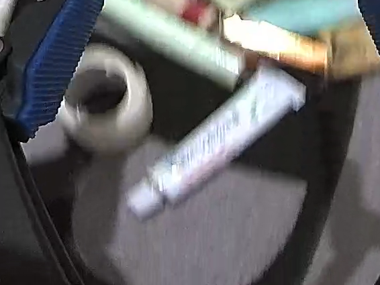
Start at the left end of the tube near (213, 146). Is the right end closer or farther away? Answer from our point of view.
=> Farther away
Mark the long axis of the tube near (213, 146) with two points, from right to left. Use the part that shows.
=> (288, 74) and (133, 211)
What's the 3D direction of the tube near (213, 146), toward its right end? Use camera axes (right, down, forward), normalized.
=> x=0.72, y=-0.67, z=0.20
